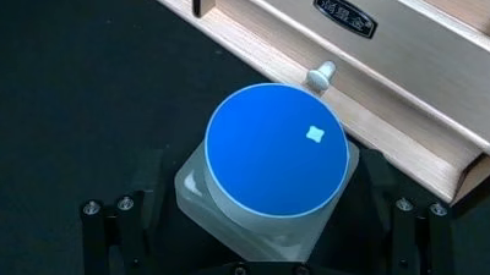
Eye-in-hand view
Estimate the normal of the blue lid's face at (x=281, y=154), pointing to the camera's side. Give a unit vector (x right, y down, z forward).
x=0.03, y=-0.41, z=-0.91
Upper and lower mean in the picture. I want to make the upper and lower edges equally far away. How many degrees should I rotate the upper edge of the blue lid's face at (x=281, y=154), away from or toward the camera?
Turn it 23° toward the camera
